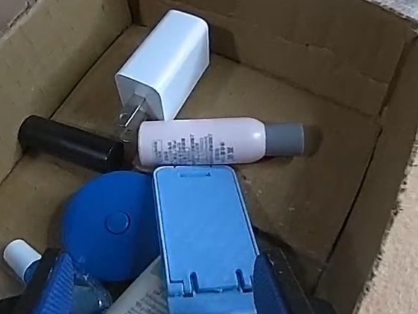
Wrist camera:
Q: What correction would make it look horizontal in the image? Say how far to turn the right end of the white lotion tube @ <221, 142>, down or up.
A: turn it down by 1°
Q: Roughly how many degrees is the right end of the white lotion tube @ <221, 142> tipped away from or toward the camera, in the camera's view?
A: away by 4°
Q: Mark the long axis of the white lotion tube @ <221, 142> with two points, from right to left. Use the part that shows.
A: <305, 141> and <138, 143>
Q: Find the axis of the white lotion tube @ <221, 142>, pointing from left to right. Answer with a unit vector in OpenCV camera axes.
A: [1.00, -0.02, 0.04]
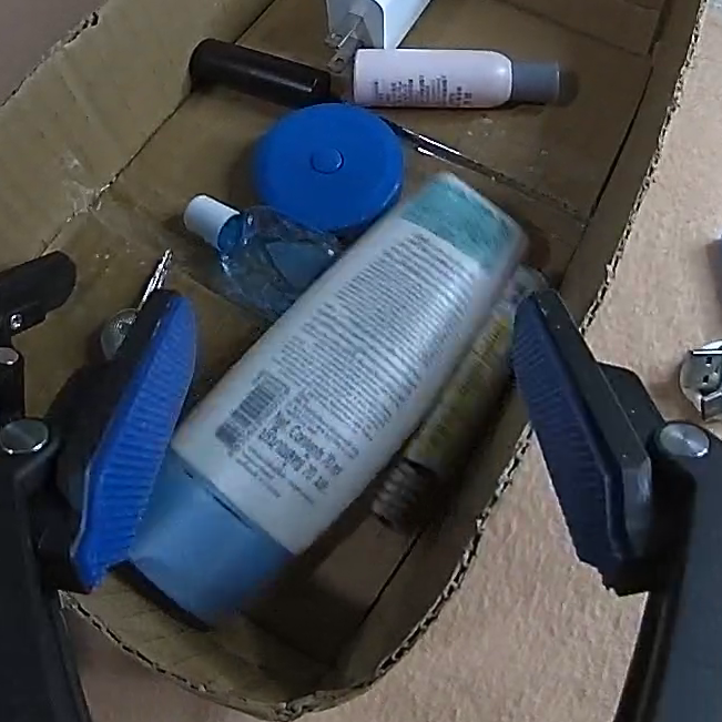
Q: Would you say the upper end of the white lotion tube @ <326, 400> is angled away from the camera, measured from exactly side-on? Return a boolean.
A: true
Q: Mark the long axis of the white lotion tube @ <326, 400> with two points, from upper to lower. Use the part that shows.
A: <479, 194> and <164, 595>
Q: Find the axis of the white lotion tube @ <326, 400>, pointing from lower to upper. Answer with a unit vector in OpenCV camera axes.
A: [0.58, -0.78, 0.23]
